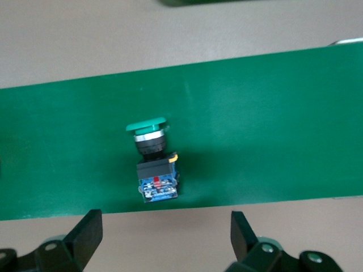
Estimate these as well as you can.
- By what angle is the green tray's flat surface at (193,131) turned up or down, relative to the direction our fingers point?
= 0 degrees
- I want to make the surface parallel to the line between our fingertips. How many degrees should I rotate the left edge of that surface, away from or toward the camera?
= Turn it toward the camera by 5 degrees
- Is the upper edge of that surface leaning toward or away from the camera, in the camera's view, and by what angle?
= Toward the camera by 5 degrees
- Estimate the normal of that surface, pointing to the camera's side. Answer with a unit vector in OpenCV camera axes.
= (-0.09, 0.11, -0.99)
